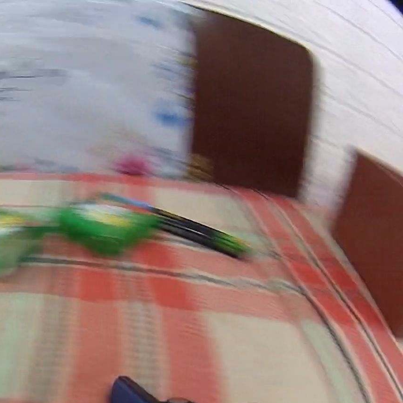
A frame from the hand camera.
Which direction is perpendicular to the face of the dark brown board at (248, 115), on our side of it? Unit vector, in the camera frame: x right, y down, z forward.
(0.30, 0.31, -0.90)
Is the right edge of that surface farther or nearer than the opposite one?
farther
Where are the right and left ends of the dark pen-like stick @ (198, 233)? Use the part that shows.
(246, 253) and (149, 215)
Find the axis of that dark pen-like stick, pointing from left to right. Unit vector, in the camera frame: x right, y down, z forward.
(0.95, 0.31, -0.06)
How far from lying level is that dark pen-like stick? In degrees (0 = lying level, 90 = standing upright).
3 degrees
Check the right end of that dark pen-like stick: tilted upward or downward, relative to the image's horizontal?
down
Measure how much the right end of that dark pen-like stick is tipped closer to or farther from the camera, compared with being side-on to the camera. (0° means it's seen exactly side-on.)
closer by 2 degrees
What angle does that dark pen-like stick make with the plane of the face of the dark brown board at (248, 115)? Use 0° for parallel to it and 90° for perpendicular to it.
26 degrees
